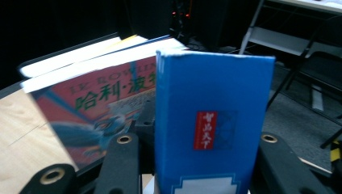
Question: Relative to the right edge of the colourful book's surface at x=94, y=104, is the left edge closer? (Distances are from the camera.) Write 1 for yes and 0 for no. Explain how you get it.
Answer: Normal (right, down, forward): (0.60, 0.62, -0.51)
Result: 1

